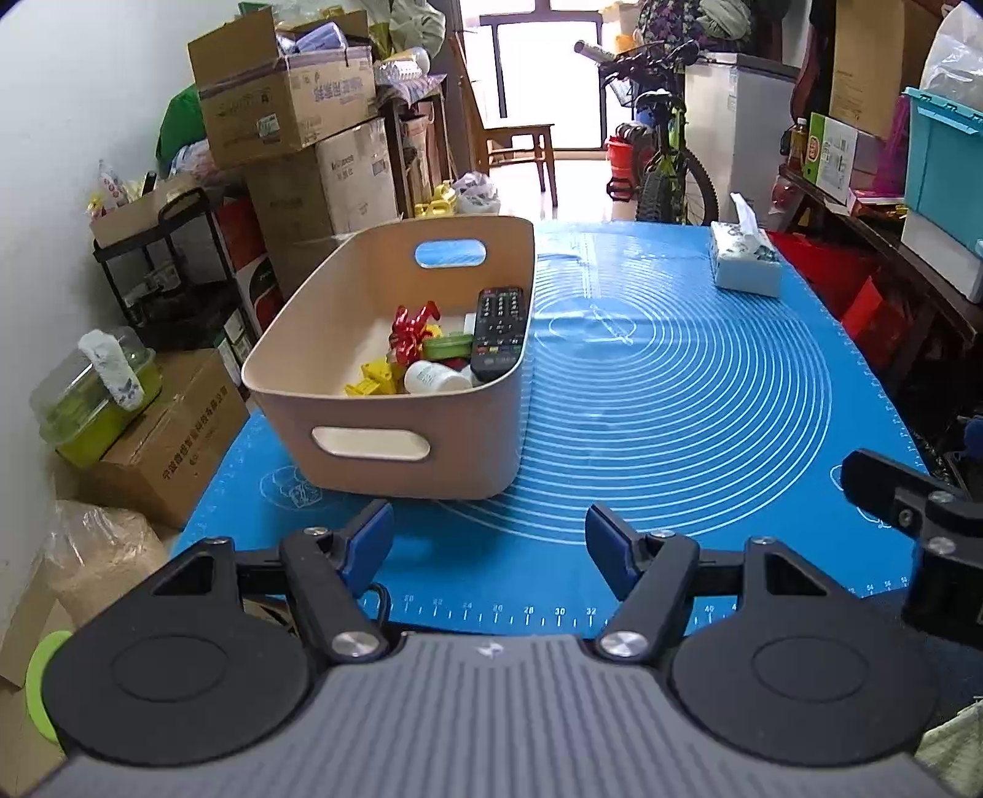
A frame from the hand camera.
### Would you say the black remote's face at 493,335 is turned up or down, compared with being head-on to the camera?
up

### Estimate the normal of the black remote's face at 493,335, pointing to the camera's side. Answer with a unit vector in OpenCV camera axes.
x=-0.11, y=-0.78, z=-0.62

